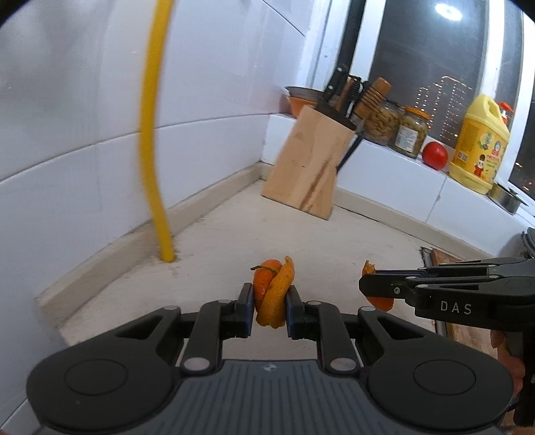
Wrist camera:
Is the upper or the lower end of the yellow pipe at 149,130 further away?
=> The lower end
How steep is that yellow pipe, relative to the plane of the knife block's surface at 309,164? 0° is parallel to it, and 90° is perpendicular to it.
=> 0°
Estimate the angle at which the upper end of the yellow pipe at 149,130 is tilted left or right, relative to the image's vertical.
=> 0°
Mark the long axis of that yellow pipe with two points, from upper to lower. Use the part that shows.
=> 160,0 and 162,264
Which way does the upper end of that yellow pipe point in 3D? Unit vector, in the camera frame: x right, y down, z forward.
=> [0.11, -0.88, -0.47]
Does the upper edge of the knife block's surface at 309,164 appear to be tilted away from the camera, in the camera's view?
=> No
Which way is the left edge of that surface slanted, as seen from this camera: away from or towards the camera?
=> Away from the camera
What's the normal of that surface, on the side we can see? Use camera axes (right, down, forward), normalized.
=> [-0.36, 0.40, -0.85]
